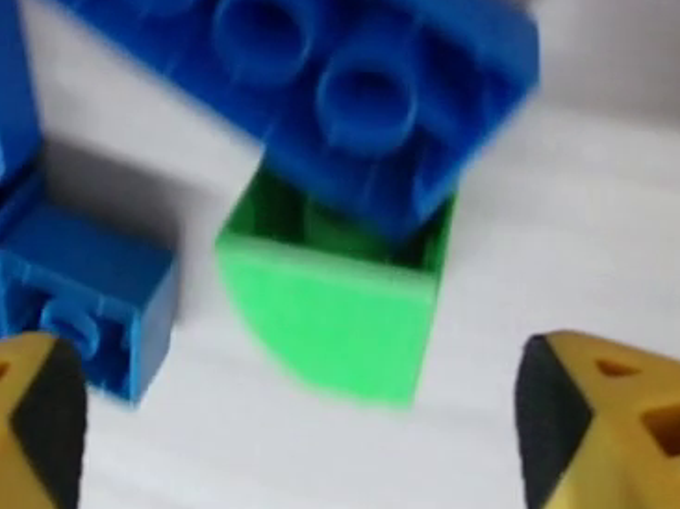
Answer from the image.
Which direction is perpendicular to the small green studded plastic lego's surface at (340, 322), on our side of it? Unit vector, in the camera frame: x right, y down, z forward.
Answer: (-0.24, 0.63, -0.74)
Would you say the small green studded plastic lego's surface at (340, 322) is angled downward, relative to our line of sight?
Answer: Yep.
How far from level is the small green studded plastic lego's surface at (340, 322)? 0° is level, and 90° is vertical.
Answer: 1 deg.
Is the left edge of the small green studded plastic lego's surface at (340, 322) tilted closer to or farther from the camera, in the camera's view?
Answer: Farther.
